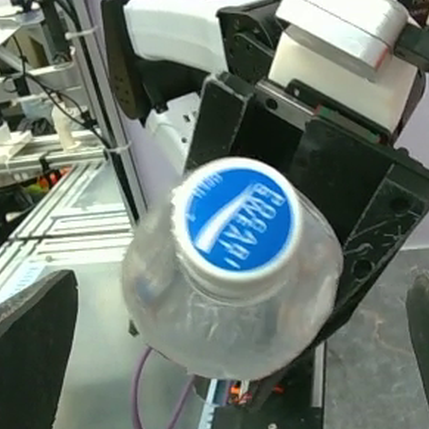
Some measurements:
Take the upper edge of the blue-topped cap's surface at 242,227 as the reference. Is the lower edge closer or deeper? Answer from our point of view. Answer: Closer.
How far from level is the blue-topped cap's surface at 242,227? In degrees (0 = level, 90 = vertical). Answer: 49°.
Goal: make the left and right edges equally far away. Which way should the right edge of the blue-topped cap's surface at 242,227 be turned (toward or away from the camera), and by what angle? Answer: Turn it away from the camera by 2°.
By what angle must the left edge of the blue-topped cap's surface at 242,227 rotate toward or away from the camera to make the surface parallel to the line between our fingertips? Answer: Turn it toward the camera by 2°.
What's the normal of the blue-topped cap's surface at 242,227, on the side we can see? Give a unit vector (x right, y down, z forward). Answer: (-0.08, -0.22, -0.97)
